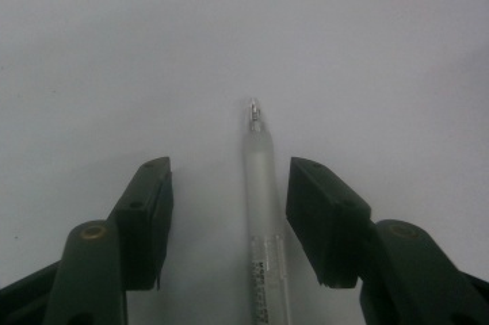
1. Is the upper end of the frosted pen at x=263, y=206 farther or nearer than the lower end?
Farther
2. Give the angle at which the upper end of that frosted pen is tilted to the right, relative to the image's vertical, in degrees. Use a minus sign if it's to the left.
-5
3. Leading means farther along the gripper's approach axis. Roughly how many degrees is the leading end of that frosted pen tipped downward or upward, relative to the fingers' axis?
Upward by 53°
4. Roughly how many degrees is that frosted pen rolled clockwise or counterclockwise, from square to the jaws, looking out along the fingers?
Counterclockwise by 2°
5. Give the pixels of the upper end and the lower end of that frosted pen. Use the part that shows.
x=253, y=100 and x=274, y=324
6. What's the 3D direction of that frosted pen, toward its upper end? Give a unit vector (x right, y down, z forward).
(-0.07, -0.94, 0.33)
